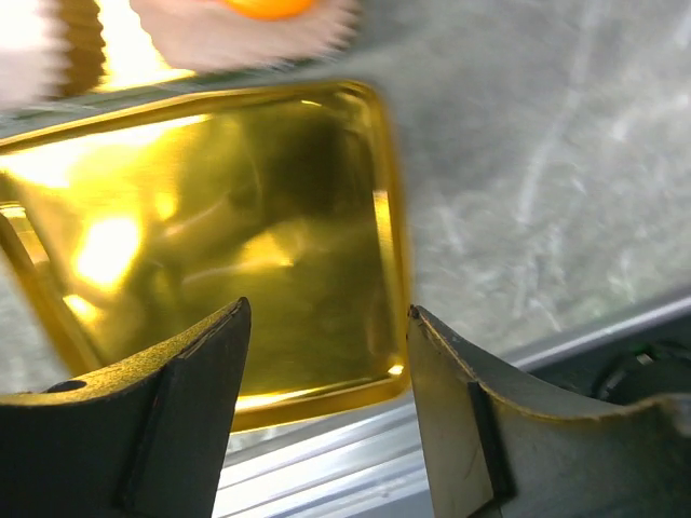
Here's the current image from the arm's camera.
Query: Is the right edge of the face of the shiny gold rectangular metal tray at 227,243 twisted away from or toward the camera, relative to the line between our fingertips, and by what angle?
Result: away by 7 degrees
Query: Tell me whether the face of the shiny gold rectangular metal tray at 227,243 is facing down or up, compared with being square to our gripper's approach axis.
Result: up
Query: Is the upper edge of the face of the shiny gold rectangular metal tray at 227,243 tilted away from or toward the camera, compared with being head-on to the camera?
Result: toward
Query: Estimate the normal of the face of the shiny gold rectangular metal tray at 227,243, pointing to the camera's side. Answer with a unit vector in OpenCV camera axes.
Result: (0.12, 0.45, -0.88)
